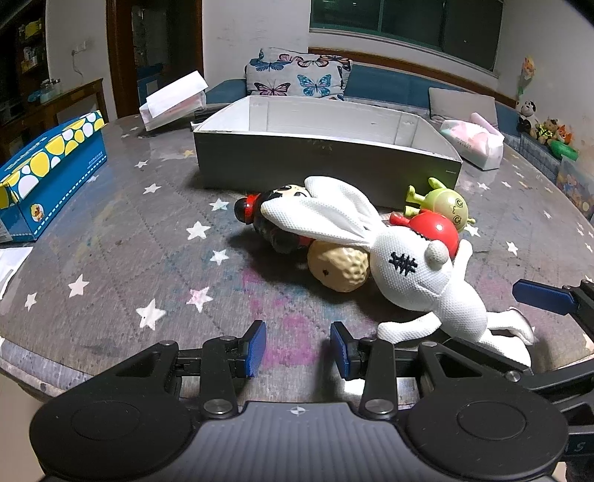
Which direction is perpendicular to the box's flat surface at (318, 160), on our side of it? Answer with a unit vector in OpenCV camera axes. [-0.14, 0.69, -0.72]
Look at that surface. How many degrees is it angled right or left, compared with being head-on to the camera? left by 5°
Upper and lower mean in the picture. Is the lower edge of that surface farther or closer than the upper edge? farther
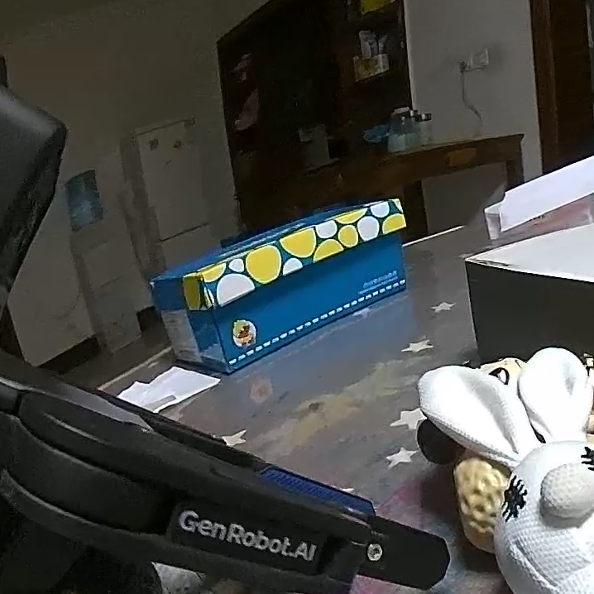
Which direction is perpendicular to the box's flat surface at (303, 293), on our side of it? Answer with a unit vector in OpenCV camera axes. [0.52, 0.14, -0.84]
